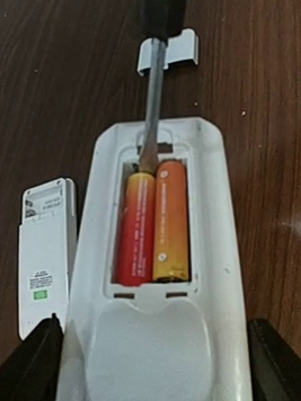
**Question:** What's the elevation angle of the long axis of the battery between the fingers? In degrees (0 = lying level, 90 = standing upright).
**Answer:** 15°.

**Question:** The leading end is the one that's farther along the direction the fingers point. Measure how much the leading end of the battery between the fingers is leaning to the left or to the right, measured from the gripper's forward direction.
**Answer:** Right by 1°.

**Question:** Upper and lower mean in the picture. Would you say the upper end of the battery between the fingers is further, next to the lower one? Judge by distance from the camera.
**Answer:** Yes.

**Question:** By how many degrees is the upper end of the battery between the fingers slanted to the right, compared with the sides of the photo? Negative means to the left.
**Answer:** -1

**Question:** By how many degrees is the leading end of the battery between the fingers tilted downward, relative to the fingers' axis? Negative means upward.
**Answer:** -22

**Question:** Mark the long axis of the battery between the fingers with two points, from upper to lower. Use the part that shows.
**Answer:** (170, 161) and (172, 282)

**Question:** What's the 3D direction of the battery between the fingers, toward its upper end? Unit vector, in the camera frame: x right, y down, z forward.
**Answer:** (0.02, -0.82, 0.57)

